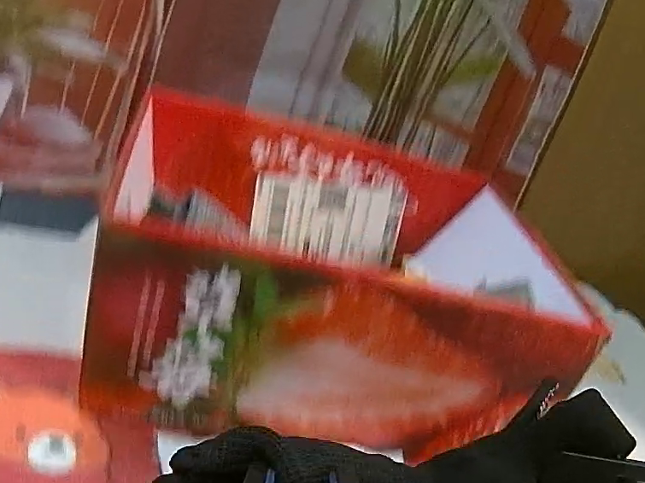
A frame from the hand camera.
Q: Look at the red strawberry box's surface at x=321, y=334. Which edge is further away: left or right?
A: the right edge
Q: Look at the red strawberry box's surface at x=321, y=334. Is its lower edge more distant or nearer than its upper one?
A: more distant
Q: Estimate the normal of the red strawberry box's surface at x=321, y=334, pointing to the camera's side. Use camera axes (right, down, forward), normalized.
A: x=0.13, y=0.47, z=-0.87
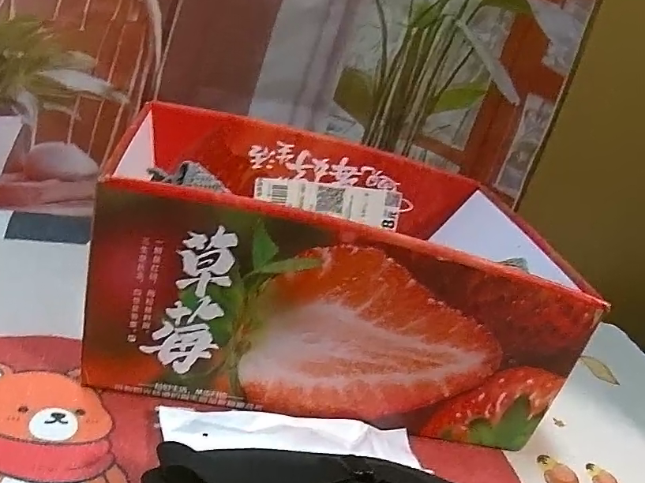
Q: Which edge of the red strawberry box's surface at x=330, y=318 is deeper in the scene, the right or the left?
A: the right edge
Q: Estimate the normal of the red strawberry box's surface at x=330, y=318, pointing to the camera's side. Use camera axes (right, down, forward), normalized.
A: x=0.14, y=0.40, z=-0.91
